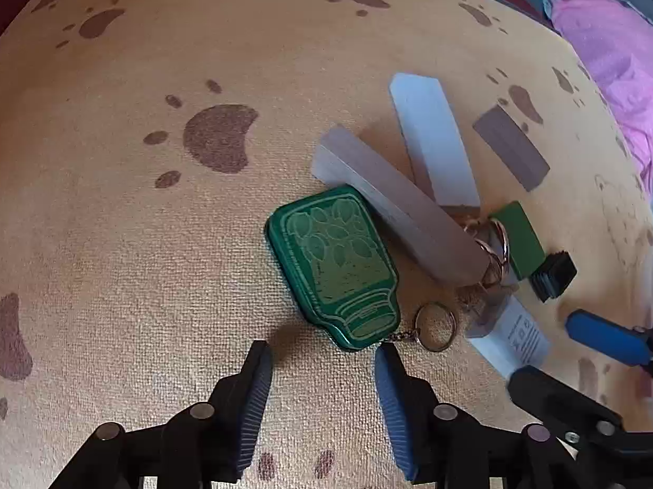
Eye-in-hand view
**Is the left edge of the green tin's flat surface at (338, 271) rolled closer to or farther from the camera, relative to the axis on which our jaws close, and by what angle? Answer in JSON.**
{"direction": "closer", "degrees": 11}

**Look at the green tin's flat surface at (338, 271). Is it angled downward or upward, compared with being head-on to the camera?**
Up

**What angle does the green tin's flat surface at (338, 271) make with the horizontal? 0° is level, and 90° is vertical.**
1 degree

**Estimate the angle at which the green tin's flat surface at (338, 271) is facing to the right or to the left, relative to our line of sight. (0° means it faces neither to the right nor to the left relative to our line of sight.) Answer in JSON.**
{"direction": "right", "degrees": 15}

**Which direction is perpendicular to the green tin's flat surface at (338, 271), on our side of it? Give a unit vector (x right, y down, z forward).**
[0.22, -0.27, -0.94]

